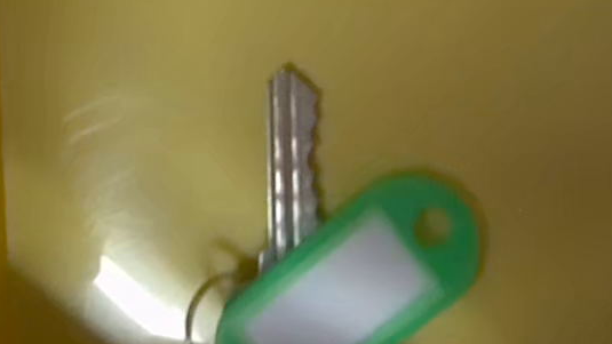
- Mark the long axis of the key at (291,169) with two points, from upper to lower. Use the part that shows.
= (293,66) and (289,273)
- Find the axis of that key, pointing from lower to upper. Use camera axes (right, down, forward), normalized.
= [0.03, -0.99, -0.17]
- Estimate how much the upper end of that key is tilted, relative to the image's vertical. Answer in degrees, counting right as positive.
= 1
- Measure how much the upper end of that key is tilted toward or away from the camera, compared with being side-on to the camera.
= 10° toward
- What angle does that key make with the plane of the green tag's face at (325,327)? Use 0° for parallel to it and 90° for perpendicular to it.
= 4°
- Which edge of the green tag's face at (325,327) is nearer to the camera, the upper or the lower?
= upper
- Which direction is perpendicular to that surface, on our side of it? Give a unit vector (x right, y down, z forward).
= [-0.11, 0.23, -0.97]
